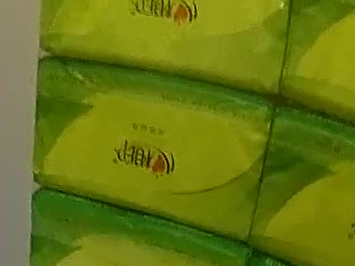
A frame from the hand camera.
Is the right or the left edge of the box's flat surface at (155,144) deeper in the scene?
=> left
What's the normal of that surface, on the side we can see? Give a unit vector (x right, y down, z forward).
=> x=-0.26, y=0.07, z=-0.96
